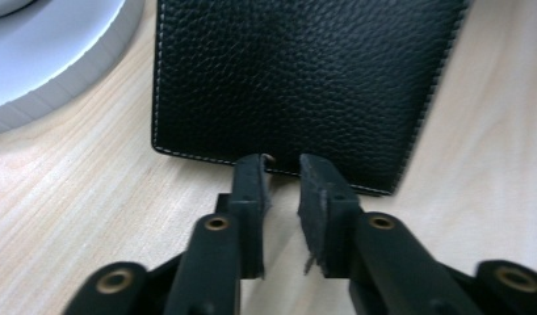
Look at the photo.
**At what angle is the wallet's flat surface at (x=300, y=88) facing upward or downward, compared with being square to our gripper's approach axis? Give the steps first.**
Normal (right, down, forward): (-0.05, 0.29, -0.96)
Fingers: (-0.03, -0.30, 0.95)
Result: 0 degrees

